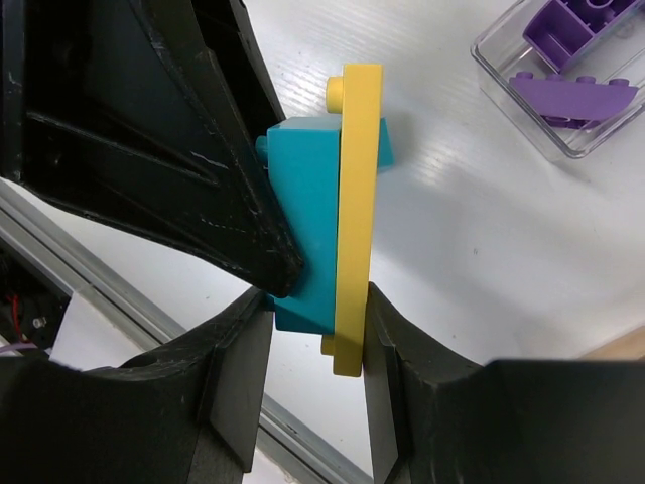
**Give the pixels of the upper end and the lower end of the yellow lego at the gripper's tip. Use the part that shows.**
column 364, row 64 and column 345, row 375

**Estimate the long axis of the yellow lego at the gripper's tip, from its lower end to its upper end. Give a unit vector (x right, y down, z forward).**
[0.04, -0.96, -0.27]

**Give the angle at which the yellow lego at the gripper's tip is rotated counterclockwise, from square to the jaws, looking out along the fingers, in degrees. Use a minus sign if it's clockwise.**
-3

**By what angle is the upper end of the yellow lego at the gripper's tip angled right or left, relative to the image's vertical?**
4° right

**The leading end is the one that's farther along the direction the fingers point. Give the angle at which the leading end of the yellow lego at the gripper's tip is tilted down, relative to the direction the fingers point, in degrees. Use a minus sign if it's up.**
-56

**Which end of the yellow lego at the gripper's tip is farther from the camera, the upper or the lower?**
lower

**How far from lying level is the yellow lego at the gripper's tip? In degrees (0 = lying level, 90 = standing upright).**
9°

